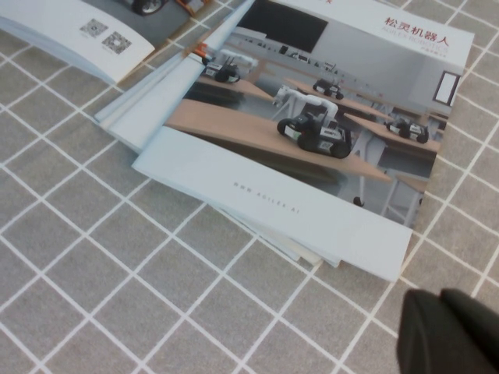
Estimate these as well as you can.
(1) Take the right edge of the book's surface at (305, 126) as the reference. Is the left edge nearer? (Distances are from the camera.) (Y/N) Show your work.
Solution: Normal (right, down, forward): (0.12, -0.52, -0.84)
Result: Y
